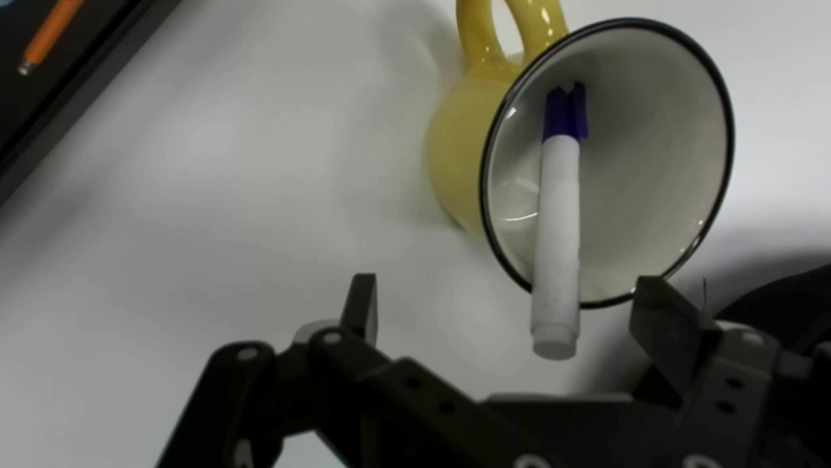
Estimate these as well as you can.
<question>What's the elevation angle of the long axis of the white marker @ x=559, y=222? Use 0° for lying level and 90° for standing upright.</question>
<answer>44 deg</answer>
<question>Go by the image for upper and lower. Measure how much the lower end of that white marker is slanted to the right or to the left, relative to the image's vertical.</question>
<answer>To the left by 3 deg</answer>
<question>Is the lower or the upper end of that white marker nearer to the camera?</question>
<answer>The lower end</answer>
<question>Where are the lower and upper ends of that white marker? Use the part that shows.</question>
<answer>x=552, y=359 and x=567, y=82</answer>
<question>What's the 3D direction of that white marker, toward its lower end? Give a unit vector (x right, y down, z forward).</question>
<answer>[-0.22, 0.79, -0.57]</answer>
